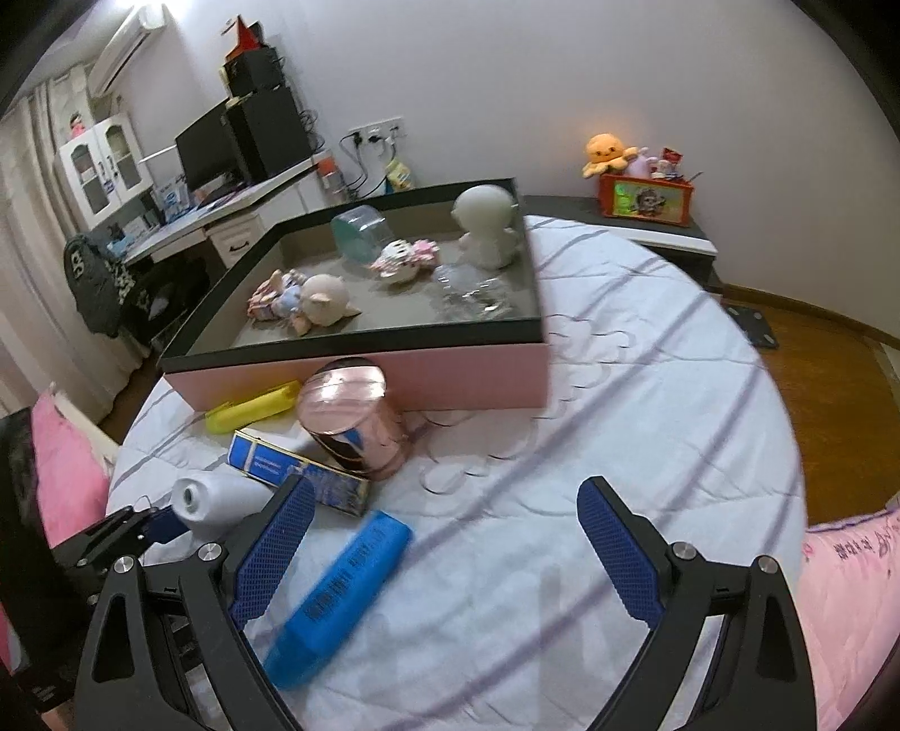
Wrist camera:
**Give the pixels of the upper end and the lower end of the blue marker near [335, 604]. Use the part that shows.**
[396, 519] and [273, 684]

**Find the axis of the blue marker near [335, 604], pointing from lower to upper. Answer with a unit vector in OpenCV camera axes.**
(0.49, -0.62, 0.61)

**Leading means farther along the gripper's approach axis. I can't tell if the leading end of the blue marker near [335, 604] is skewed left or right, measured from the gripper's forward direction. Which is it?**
Right

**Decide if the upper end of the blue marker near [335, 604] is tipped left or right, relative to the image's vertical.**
Right

